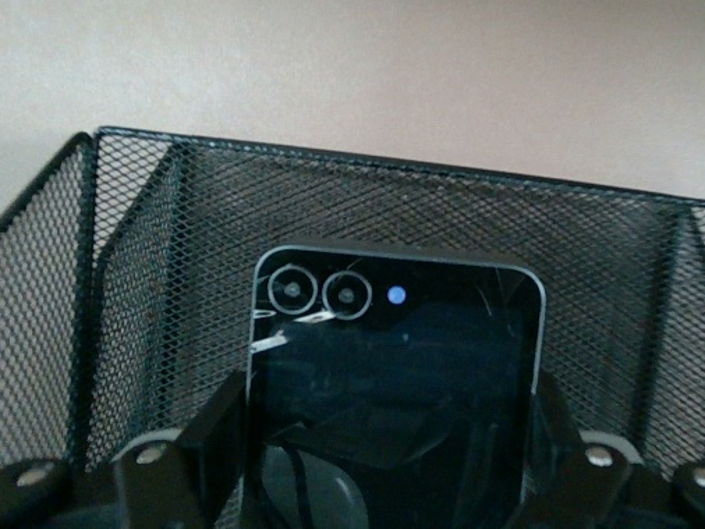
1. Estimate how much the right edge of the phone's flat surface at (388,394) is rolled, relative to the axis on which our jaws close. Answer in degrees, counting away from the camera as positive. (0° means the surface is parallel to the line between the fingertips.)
1
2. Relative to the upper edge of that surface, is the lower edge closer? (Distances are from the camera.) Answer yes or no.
No.
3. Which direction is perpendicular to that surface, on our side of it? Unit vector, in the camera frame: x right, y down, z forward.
x=-0.12, y=0.18, z=-0.98
